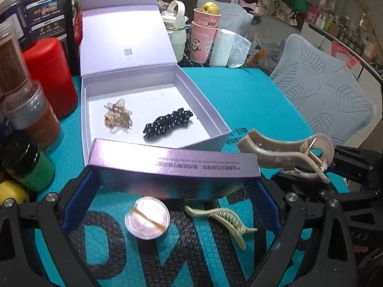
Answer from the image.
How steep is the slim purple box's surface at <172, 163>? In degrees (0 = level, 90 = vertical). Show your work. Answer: Normal (right, down, forward): (0.32, -0.40, -0.86)
Up: (0.19, -0.58, -0.79)
Result: 13°.
